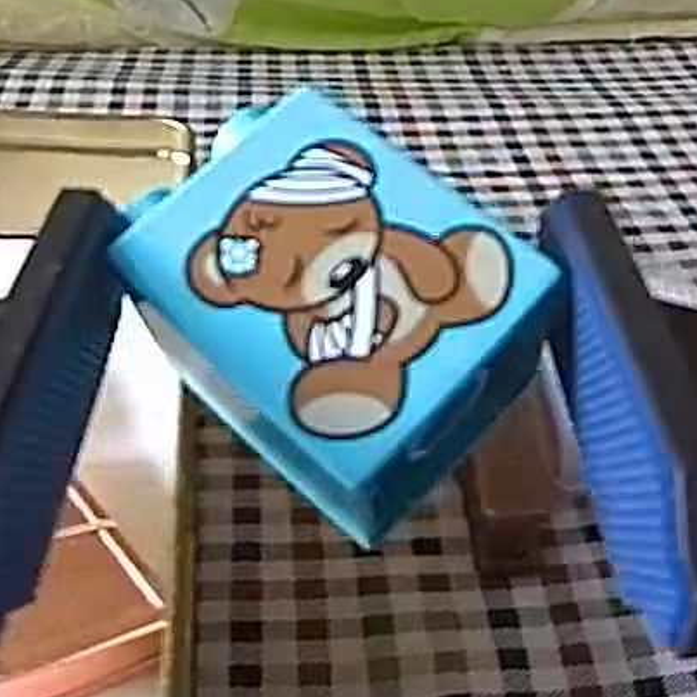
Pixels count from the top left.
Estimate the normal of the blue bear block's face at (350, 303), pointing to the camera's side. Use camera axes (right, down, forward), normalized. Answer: (-0.07, -0.36, -0.93)
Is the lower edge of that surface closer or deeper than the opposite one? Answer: Closer.
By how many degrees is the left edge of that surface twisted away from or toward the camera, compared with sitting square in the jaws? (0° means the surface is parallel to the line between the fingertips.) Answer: Away by 6°.
